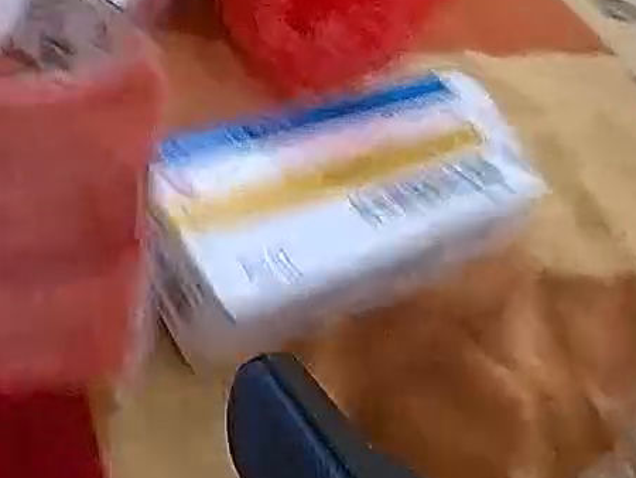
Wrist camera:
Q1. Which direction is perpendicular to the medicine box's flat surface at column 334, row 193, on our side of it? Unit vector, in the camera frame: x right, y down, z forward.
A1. [0.49, -0.55, -0.67]

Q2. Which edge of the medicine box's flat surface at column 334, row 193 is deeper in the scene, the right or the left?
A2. The right edge

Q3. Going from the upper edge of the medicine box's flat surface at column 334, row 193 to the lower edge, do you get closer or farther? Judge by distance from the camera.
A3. Closer

